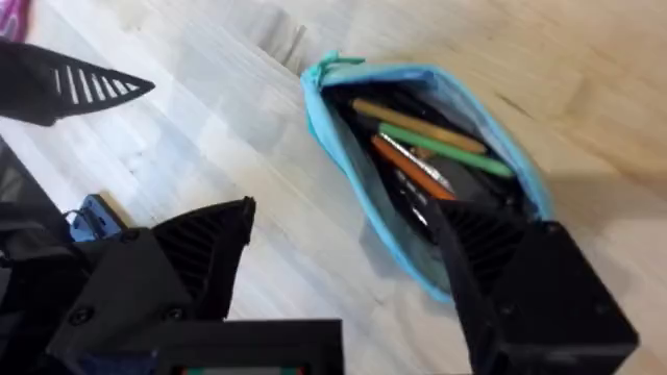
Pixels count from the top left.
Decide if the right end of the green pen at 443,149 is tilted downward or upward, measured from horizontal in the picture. downward
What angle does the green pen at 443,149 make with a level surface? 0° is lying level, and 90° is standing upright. 3°
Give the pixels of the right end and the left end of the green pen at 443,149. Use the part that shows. 513,174 and 379,126
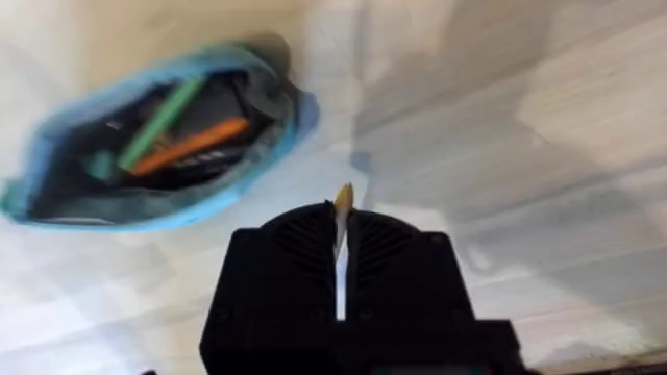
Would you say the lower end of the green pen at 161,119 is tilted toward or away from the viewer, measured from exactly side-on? away from the viewer
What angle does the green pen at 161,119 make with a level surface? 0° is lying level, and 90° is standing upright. 1°
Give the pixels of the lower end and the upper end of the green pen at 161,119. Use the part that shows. 120,167 and 201,74
